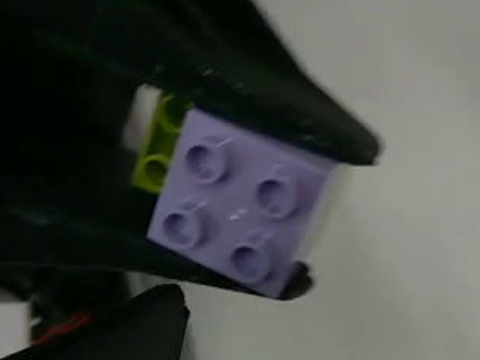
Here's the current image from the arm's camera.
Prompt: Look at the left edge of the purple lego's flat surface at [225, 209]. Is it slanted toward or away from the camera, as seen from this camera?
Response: Away

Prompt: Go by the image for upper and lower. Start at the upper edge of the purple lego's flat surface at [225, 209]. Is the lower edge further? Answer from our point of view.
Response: Yes

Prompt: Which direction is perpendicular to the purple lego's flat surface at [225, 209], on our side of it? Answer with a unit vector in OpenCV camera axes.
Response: x=-0.32, y=0.26, z=-0.91

